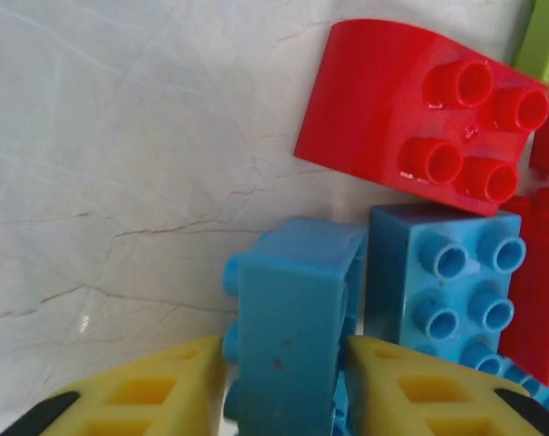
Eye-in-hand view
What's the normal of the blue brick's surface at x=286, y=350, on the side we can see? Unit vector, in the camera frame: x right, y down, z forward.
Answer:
[-0.25, 0.24, -0.94]
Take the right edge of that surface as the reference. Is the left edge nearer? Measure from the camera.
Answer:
No
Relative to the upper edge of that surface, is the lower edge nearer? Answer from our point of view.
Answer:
No
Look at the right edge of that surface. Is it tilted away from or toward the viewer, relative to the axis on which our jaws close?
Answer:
Toward the viewer
